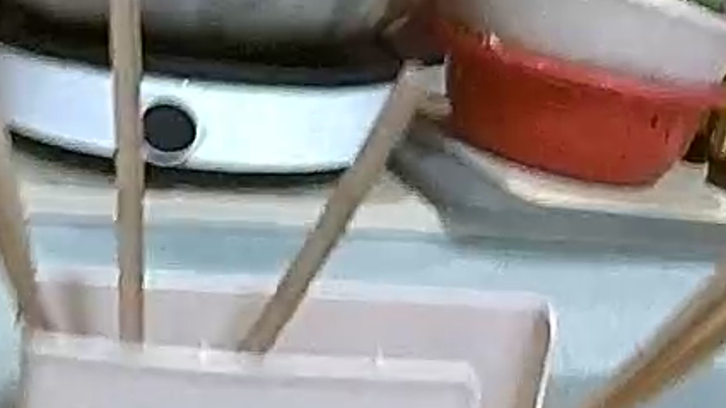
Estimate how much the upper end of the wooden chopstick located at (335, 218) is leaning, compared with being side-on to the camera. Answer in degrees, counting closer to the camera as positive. 32
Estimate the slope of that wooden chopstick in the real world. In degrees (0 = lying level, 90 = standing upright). 64°
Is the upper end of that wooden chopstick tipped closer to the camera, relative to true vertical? yes
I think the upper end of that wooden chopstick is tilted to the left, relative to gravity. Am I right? no
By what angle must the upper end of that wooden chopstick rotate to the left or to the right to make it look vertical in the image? turn it 31° to the left
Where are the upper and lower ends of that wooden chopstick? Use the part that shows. (418, 79) and (249, 356)
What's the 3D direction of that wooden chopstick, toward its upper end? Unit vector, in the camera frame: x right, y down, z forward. (0.46, -0.73, -0.50)
